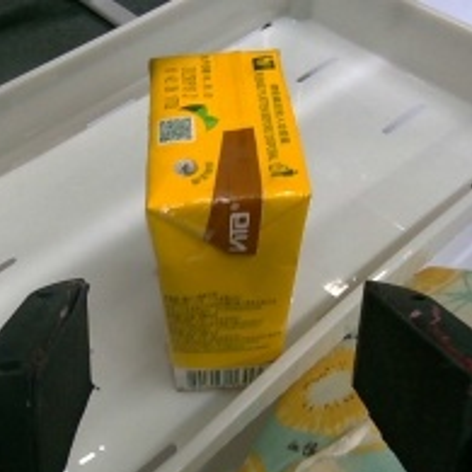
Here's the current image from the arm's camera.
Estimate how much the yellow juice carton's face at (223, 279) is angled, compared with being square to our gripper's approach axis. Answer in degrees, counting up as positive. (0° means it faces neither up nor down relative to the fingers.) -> -36
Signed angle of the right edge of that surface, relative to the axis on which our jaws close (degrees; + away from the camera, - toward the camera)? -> 2
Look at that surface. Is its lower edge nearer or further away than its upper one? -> further away
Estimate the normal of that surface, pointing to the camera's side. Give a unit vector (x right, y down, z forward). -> x=0.11, y=0.74, z=-0.66
